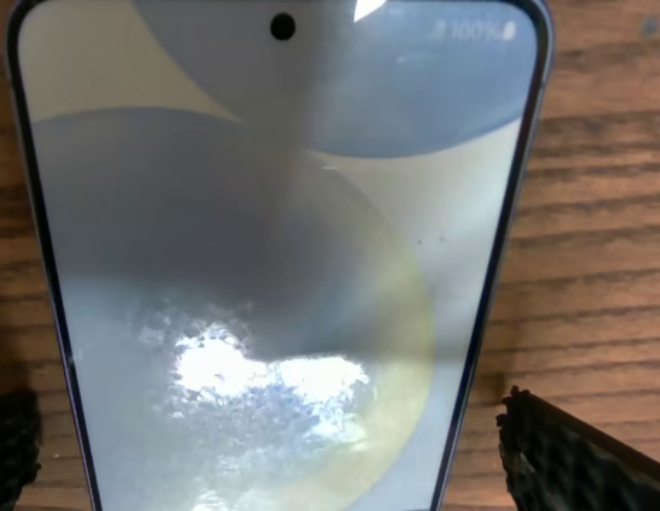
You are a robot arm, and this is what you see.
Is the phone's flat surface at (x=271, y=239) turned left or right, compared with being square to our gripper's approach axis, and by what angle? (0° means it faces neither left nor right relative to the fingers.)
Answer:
2 degrees right
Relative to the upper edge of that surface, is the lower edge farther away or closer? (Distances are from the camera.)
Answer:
farther away
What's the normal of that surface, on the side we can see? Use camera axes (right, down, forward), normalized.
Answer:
[0.17, 0.40, -0.90]
